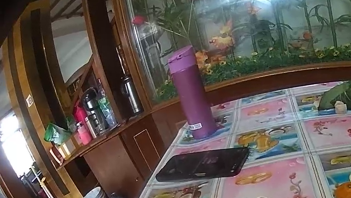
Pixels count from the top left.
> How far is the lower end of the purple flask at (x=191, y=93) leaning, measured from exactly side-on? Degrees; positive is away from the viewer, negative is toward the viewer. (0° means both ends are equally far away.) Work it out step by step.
Ends: lower (x=206, y=137); upper (x=179, y=48)
Axis, upper to lower (right, down, forward): (0.36, 0.93, 0.12)
Result: 7
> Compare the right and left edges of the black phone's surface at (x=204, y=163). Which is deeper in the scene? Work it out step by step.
Normal (right, down, forward): (-0.34, -0.93, -0.17)
Result: the left edge
